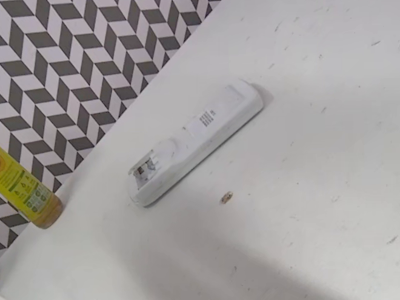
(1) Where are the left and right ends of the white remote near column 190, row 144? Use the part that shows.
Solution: column 130, row 197 and column 255, row 87
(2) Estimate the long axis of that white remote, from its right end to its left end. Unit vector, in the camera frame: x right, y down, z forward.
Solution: [-0.79, 0.61, -0.02]
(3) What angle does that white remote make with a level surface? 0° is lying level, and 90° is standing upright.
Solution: 0°.
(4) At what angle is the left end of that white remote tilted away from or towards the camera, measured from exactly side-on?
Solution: 0°.
